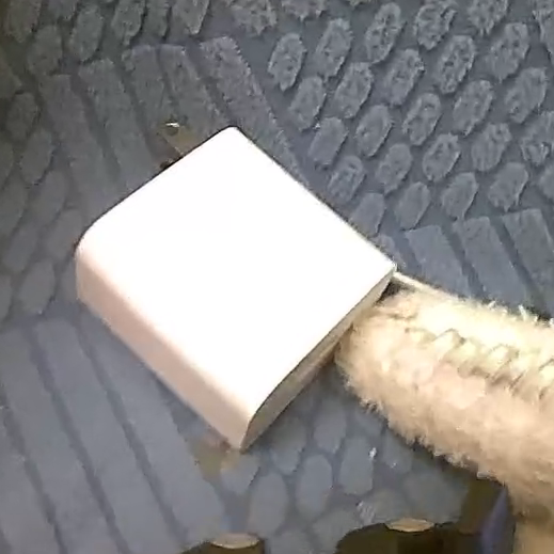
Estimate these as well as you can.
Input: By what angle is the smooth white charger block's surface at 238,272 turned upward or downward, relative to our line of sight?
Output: Upward by 29 degrees.
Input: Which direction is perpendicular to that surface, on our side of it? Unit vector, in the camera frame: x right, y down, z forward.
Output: (0.14, -0.47, -0.87)
